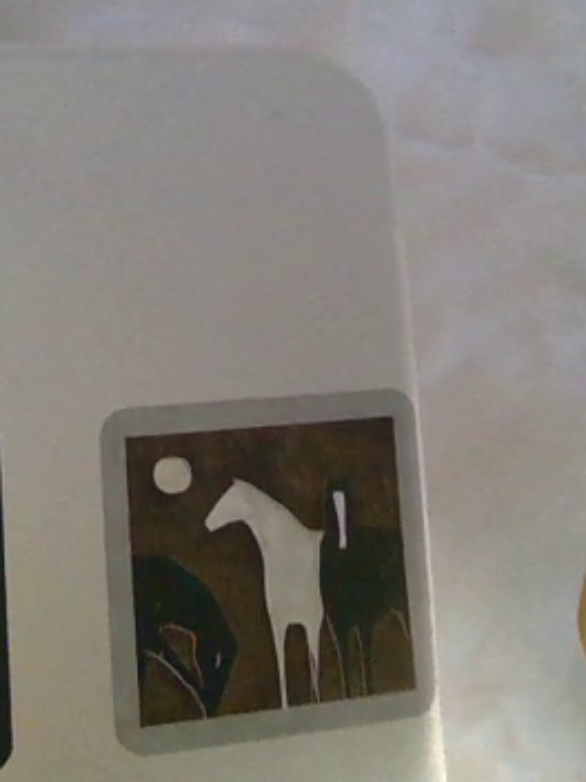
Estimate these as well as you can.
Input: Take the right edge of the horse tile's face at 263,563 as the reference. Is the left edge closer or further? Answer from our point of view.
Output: closer
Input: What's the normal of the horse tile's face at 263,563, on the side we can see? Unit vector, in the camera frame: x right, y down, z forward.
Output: [0.28, 0.04, -0.96]
